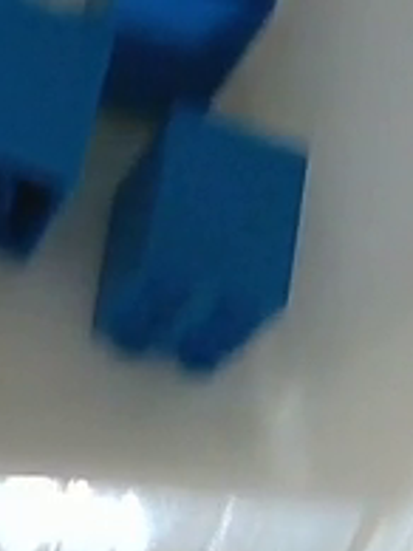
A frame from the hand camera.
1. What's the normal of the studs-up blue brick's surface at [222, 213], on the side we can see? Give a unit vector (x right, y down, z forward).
(0.44, -0.42, -0.79)
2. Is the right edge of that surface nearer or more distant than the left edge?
More distant.
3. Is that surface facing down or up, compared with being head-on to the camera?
Up.
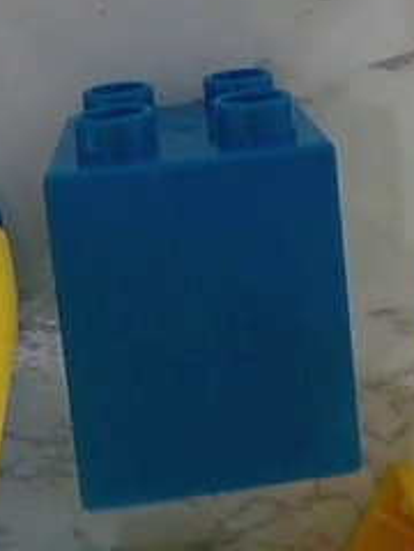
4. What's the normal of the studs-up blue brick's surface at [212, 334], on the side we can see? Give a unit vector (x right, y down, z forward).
(0.11, 0.34, -0.93)
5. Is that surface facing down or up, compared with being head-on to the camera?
Down.
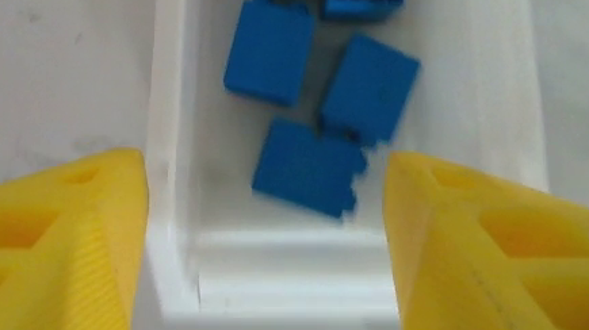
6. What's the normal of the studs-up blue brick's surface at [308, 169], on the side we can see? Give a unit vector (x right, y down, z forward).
(0.08, 0.10, -0.99)
